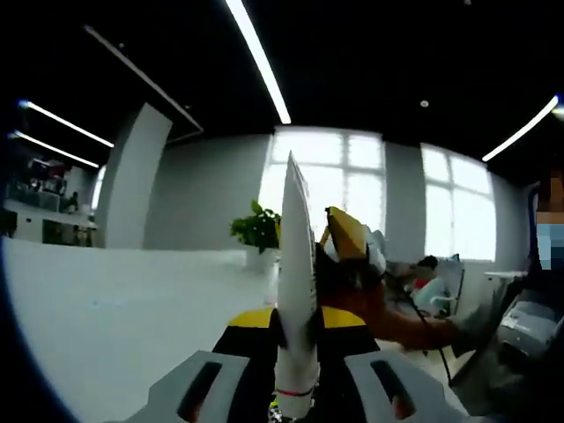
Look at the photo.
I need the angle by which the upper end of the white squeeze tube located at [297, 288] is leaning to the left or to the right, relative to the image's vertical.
1 degree to the left

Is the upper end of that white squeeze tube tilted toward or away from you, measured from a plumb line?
away from me

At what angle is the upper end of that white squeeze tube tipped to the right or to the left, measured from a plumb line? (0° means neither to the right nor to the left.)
9 degrees to the left

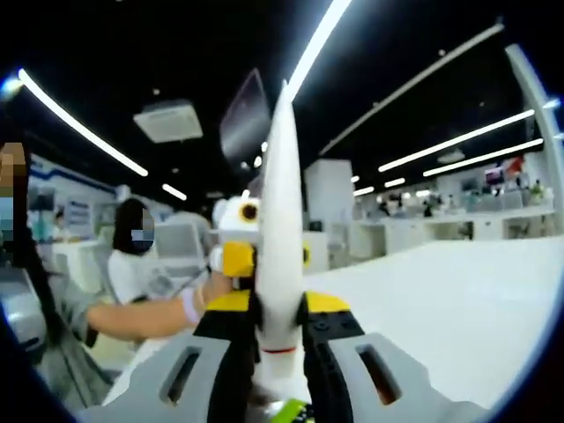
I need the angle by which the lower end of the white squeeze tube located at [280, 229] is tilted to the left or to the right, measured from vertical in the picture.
1 degree to the left

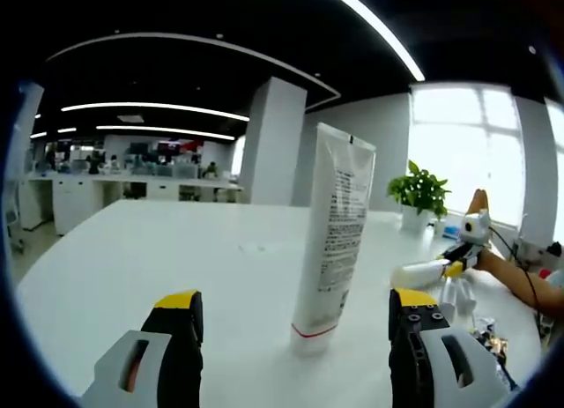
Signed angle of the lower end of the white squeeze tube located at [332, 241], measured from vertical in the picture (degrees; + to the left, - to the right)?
9

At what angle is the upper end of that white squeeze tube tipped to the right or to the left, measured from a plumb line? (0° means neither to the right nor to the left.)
3 degrees to the left

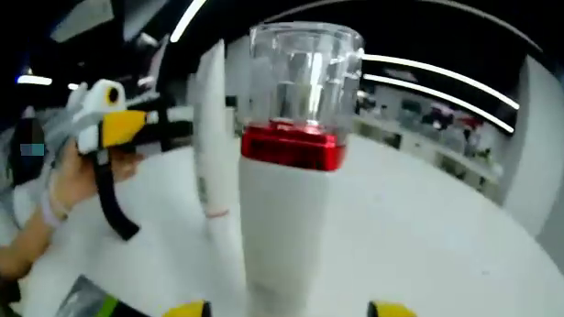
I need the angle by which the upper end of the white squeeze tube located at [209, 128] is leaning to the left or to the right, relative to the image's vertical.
1 degree to the right

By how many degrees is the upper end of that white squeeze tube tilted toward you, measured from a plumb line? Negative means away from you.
-2

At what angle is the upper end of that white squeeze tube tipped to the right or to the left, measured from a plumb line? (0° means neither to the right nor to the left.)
2 degrees to the right

